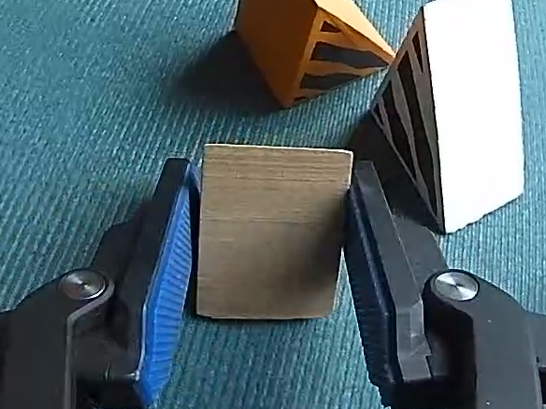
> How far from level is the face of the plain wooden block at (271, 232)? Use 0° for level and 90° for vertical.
44 deg
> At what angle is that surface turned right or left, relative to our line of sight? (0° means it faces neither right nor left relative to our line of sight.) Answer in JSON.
{"direction": "right", "degrees": 4}
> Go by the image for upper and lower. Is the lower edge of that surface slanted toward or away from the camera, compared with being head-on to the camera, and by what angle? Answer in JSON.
{"direction": "away", "degrees": 24}
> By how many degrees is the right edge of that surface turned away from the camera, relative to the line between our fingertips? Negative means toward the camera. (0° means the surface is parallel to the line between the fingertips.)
2
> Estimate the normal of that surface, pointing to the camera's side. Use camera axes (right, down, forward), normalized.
x=0.06, y=0.36, z=-0.93
